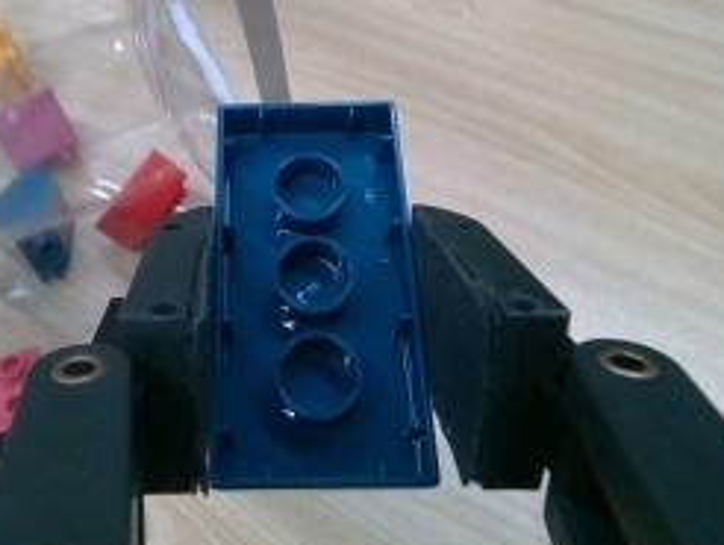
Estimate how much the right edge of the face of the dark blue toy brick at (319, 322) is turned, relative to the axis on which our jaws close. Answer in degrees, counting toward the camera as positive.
3
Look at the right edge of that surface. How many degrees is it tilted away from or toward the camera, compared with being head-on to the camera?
away by 2°
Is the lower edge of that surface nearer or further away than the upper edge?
nearer
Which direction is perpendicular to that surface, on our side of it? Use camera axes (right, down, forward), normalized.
(0.09, -0.40, -0.91)
